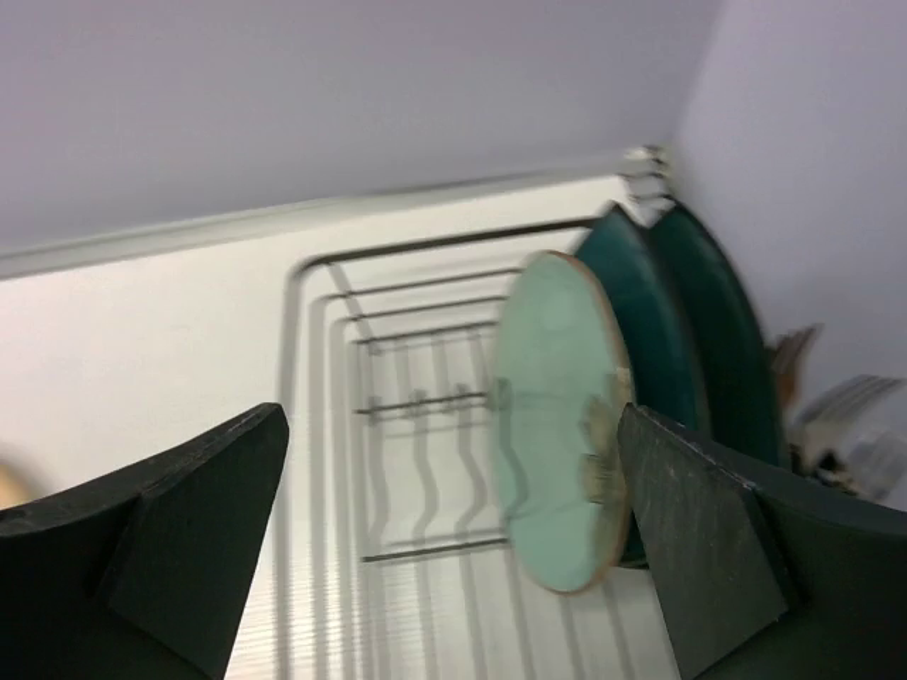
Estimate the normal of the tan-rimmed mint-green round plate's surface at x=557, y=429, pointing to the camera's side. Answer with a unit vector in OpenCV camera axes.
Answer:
(-0.96, 0.01, -0.29)
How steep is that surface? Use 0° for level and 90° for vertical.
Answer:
71 deg
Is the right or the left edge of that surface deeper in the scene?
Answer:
left
